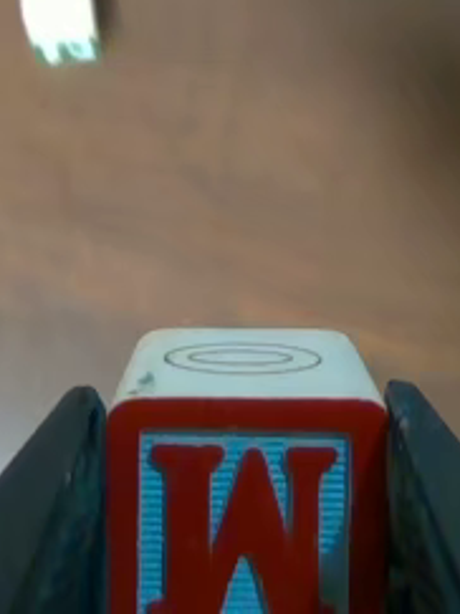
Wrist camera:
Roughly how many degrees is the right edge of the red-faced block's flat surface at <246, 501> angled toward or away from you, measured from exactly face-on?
Away from me by 5°
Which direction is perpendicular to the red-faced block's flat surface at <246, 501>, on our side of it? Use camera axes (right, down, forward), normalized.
x=0.07, y=0.05, z=-1.00
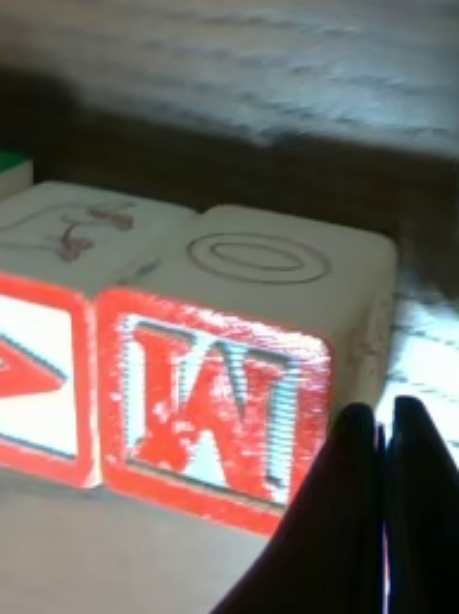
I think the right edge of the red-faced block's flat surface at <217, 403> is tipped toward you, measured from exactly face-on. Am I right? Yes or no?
Yes
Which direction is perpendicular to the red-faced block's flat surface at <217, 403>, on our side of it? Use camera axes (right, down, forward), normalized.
x=-0.40, y=0.39, z=-0.83
